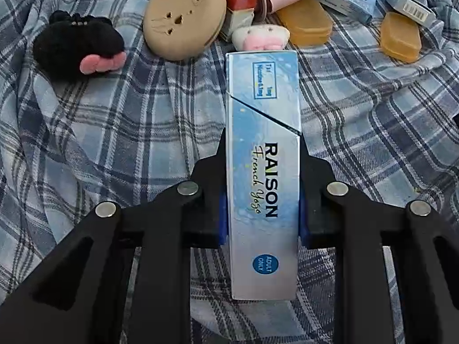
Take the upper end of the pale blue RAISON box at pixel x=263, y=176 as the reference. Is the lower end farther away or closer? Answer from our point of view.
Farther away.
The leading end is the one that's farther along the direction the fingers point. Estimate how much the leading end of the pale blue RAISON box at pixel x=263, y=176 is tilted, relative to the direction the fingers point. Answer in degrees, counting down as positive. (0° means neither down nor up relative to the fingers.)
-65
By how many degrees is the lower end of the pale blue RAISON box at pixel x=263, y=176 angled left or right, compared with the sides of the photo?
1 degree left.
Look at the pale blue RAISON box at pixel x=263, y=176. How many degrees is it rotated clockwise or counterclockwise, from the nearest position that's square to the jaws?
1 degree clockwise.
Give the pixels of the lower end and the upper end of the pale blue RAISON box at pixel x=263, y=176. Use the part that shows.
x=260, y=300 and x=265, y=50
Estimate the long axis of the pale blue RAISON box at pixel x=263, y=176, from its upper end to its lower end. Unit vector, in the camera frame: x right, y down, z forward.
[-0.01, 0.98, 0.22]
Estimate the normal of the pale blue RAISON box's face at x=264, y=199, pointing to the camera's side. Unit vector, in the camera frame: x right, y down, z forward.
[-0.08, 0.22, -0.97]
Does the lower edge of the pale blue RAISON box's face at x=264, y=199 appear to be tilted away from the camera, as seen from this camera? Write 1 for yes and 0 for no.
1
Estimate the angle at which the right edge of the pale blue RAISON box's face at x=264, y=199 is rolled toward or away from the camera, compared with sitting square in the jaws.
1 degree away.
